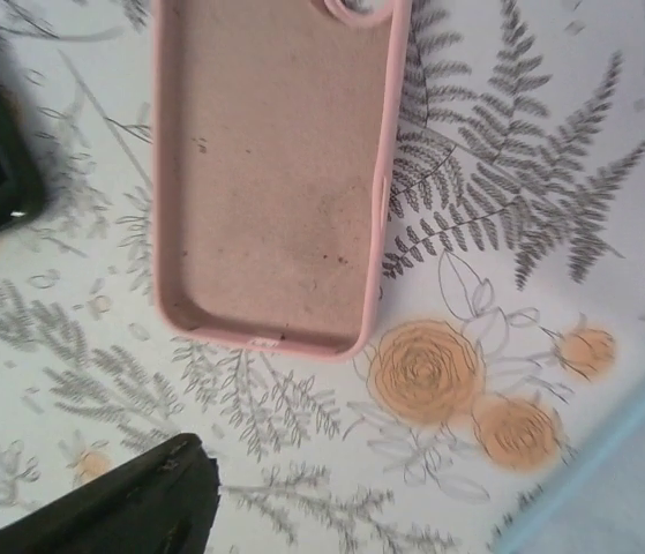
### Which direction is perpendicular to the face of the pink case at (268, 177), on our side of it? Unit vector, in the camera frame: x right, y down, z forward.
x=-0.29, y=0.20, z=-0.94

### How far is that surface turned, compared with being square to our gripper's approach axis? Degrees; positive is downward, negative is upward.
-13

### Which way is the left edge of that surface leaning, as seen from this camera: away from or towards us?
Away.

